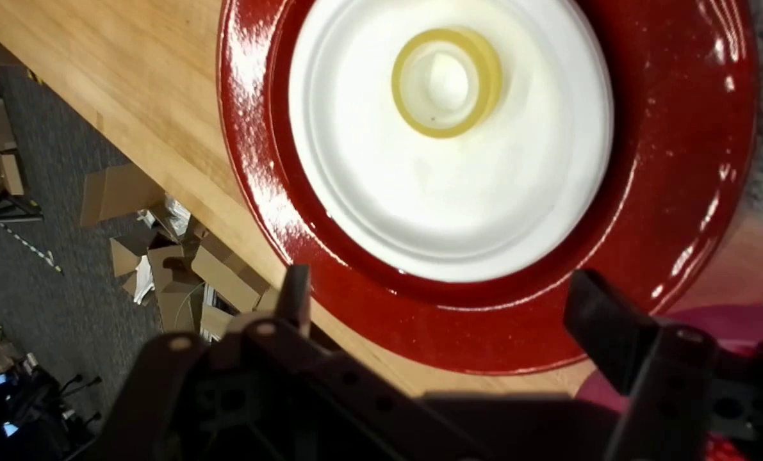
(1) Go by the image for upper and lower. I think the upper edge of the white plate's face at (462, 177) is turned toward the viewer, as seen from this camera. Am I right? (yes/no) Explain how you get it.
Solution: Normal (right, down, forward): (-0.59, 0.36, -0.72)
Result: Yes.
